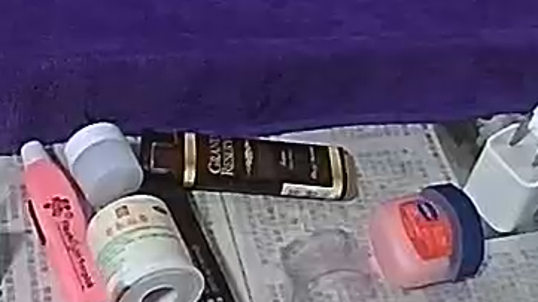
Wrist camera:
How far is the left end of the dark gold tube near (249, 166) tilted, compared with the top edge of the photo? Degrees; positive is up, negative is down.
5
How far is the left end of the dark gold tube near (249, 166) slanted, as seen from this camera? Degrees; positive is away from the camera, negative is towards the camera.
-11
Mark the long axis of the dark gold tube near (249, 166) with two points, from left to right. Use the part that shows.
(139, 156) and (358, 176)
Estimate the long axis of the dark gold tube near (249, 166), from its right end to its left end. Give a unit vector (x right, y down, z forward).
(-0.97, -0.09, -0.21)
